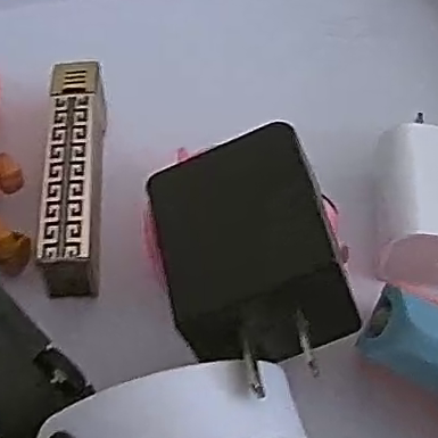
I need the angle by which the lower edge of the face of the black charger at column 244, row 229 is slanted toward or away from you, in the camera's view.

Toward by 40 deg.

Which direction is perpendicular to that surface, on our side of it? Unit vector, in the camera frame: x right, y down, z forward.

[-0.30, -0.63, -0.71]

